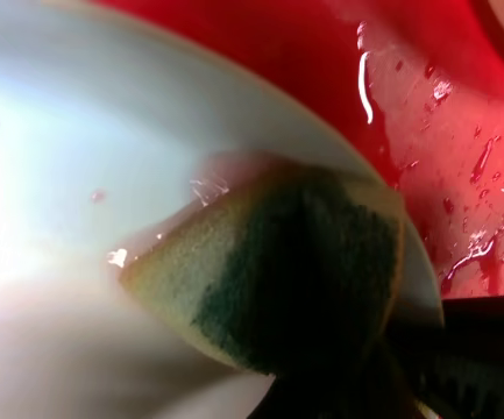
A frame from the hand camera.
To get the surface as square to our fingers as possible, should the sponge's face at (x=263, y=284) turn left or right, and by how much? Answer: turn it left by 11 degrees
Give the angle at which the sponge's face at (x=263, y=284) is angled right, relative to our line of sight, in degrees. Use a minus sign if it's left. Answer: -1
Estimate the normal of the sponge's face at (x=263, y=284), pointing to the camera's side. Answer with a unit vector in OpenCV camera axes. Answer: (-0.05, 0.06, -1.00)
